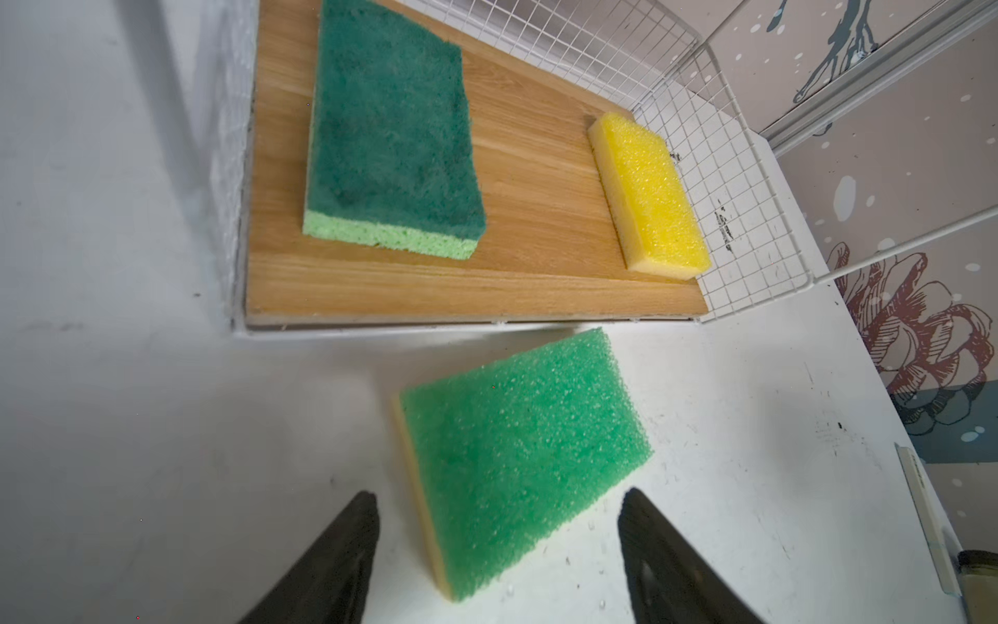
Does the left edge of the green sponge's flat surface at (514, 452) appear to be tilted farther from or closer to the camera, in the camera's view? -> Closer.
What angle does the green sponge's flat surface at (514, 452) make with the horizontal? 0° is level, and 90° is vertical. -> 1°.
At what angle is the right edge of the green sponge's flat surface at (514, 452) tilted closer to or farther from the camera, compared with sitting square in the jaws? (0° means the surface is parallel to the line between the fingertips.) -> 29° farther.
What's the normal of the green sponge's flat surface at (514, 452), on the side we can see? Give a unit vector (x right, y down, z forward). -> [0.50, -0.34, -0.80]
